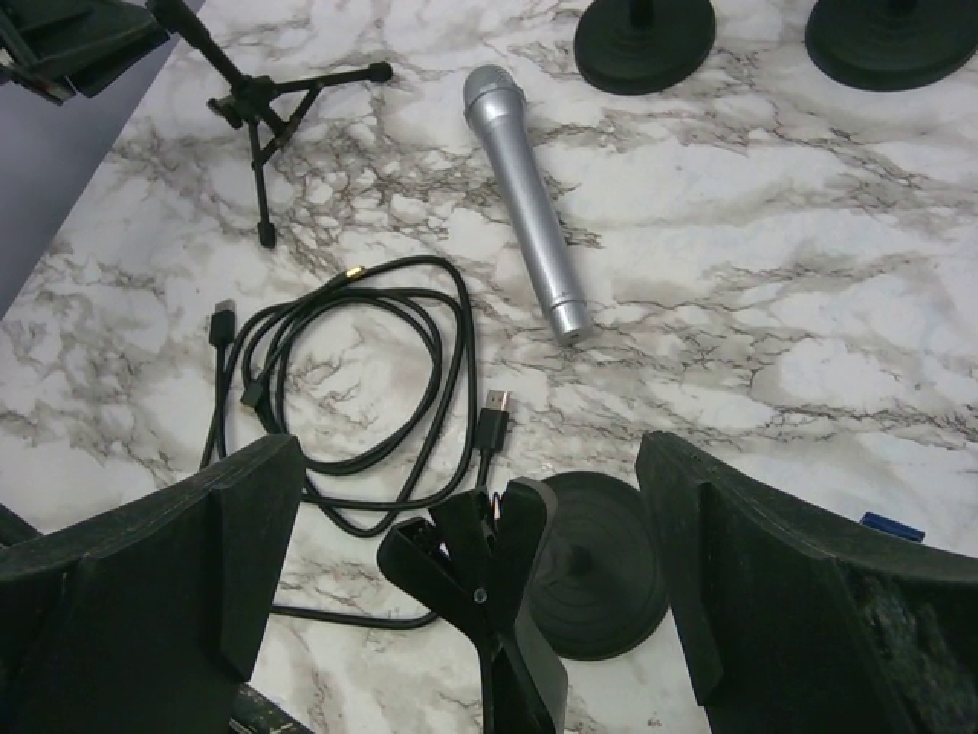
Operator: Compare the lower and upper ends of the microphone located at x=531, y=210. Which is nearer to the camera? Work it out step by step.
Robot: Ends: upper x=483, y=66; lower x=575, y=342
Axis, lower to upper (right, down, forward): (-0.25, -0.91, 0.33)
Result: Lower.
